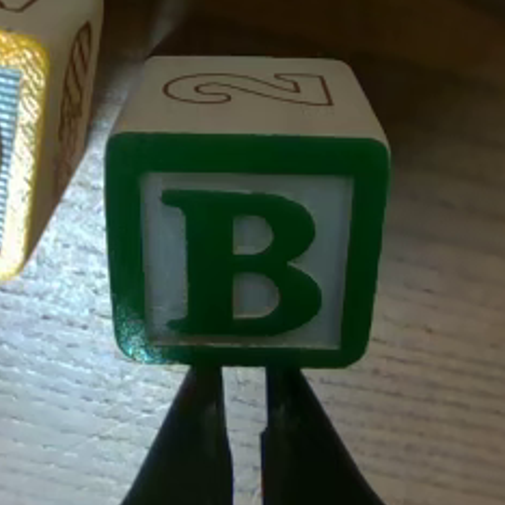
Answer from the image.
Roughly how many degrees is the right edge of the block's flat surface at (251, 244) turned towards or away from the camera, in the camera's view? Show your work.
Normal (right, down, forward): x=0.04, y=0.48, z=-0.88
Result: 2° away from the camera.

